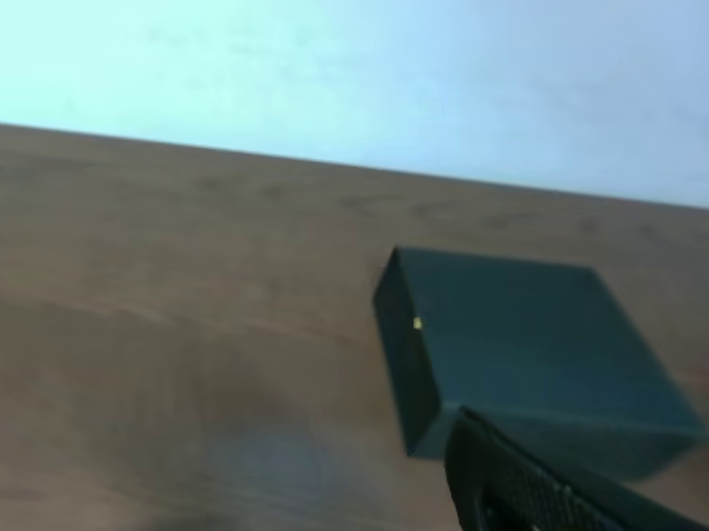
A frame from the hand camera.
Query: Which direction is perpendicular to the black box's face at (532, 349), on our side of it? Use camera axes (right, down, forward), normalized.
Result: [0.26, -0.71, -0.65]
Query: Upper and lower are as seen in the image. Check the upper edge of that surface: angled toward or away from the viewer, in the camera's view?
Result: away
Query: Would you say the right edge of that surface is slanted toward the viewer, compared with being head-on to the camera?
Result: no
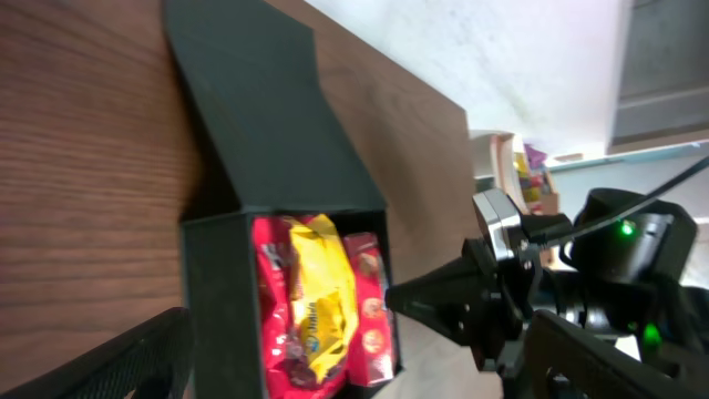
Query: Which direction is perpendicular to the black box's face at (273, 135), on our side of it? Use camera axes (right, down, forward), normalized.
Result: [0.69, -0.55, -0.47]
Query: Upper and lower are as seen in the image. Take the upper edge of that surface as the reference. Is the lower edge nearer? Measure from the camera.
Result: yes
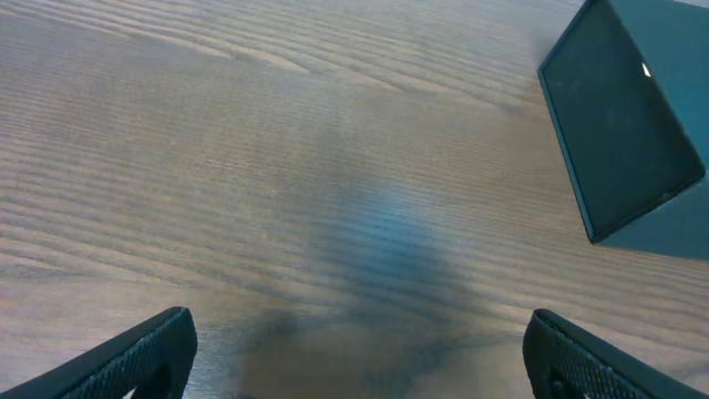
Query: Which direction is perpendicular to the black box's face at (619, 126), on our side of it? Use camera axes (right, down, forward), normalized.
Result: [-0.99, -0.14, -0.07]
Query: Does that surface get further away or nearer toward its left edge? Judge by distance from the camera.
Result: further away
